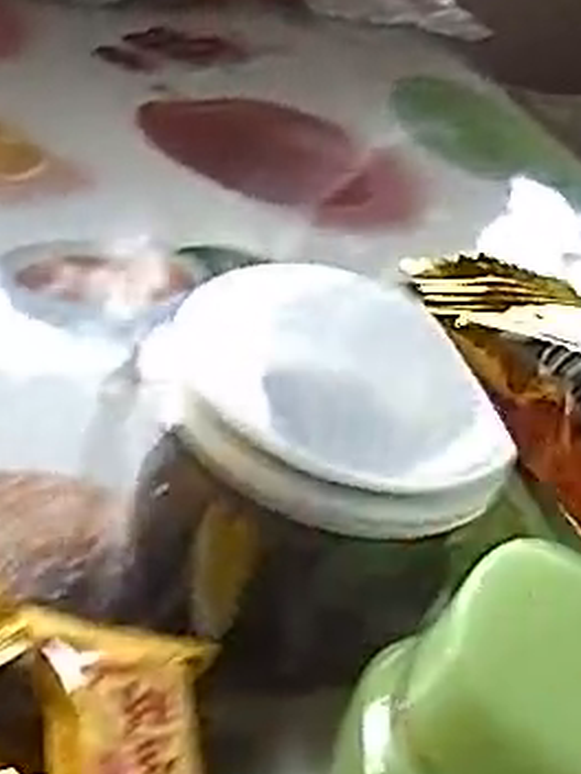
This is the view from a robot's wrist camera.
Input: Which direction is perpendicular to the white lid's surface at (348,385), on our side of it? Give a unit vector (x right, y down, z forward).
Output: x=0.28, y=-0.77, z=-0.58
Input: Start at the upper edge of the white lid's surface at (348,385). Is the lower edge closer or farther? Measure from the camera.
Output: Closer.
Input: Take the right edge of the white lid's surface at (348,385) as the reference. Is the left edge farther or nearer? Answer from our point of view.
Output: Nearer.
